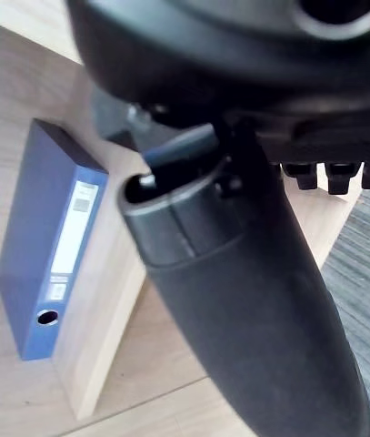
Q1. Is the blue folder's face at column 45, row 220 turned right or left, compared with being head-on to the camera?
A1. left

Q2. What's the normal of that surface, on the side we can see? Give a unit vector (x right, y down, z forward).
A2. [-0.79, -0.11, -0.60]

